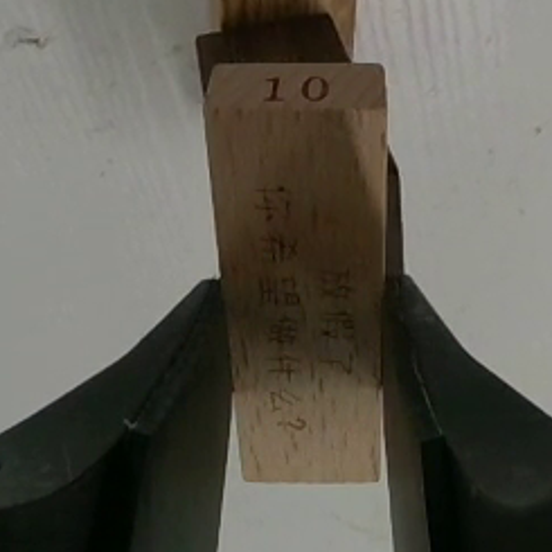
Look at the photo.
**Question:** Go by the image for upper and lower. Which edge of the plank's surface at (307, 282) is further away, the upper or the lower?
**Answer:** Lower.

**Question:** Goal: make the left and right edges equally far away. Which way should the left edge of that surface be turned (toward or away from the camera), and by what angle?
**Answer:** Turn it toward the camera by 4°.

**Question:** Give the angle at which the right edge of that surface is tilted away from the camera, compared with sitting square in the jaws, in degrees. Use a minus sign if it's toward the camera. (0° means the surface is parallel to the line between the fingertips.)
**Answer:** -1

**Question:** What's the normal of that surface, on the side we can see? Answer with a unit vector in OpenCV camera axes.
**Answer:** (-0.08, 0.57, -0.82)

